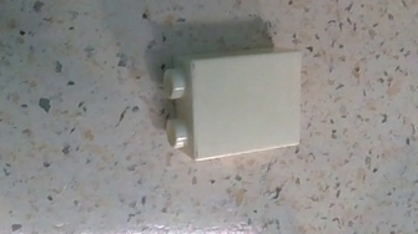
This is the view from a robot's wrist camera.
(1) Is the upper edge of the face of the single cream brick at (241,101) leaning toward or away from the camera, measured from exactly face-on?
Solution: toward
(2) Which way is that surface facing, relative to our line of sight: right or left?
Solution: right
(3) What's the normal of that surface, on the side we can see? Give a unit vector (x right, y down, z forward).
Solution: [0.42, 0.19, -0.89]
